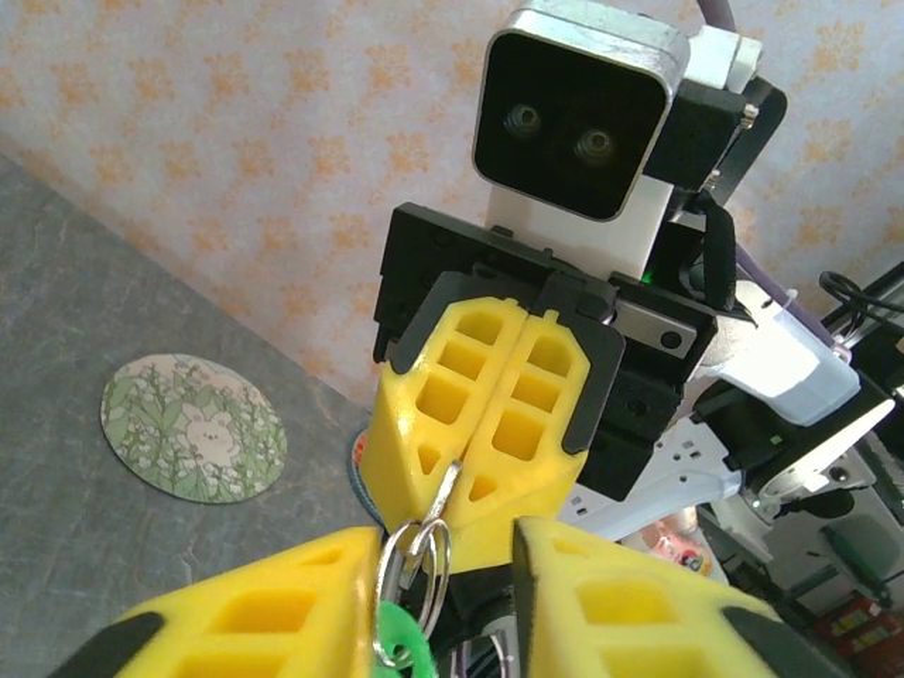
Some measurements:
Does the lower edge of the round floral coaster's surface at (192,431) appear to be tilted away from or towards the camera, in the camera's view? Towards the camera.
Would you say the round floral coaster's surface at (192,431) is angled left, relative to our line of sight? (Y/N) N
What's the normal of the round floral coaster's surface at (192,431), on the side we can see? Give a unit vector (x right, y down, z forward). (0.63, -0.67, -0.39)
